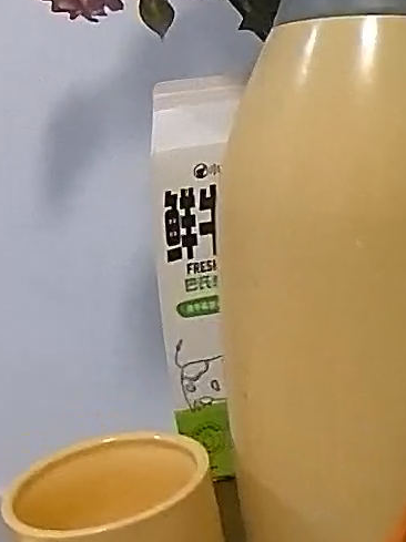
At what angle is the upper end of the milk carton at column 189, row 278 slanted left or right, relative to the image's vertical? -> left by 2°
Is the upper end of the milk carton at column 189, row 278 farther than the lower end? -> no
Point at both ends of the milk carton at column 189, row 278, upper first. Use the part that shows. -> column 191, row 76 and column 208, row 480
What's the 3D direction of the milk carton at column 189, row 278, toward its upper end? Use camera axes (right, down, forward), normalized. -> x=-0.07, y=-0.99, z=-0.14
